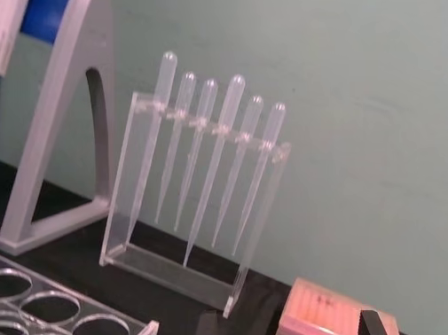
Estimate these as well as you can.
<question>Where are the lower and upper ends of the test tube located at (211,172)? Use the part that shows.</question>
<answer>(184,266) and (240,75)</answer>
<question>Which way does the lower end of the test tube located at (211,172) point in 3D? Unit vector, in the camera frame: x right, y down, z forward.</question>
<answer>x=-0.28, y=0.92, z=0.28</answer>
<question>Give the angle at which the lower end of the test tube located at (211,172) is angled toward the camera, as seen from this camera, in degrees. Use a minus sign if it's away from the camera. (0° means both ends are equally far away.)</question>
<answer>-19</answer>
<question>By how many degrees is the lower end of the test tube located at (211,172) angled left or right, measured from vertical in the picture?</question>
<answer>left by 16°</answer>
